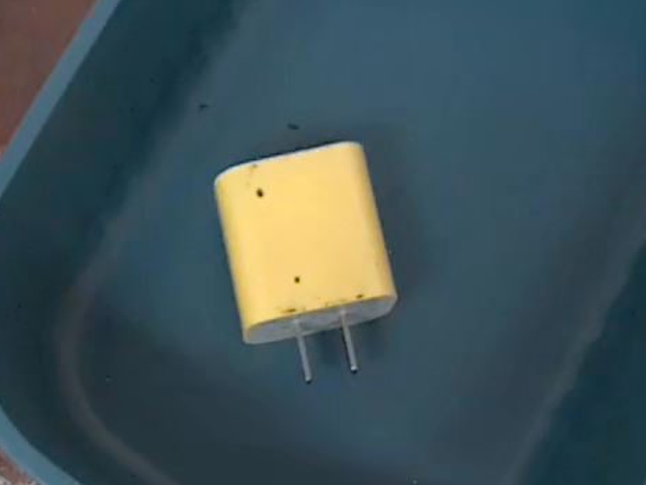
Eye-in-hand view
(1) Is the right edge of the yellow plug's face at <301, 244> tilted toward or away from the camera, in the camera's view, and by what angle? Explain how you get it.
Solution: Normal (right, down, forward): (0.09, -0.30, -0.95)
Result: away from the camera by 4°
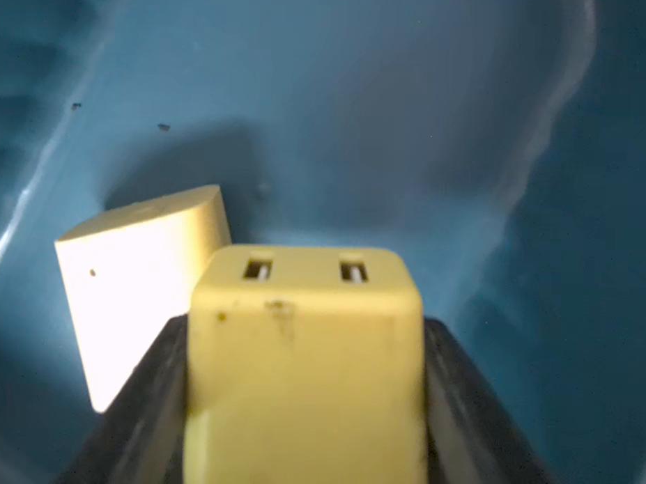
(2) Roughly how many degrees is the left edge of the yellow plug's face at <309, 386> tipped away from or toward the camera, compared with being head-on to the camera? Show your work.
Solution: Normal (right, down, forward): (0.04, 0.27, -0.96)
Result: toward the camera by 1°
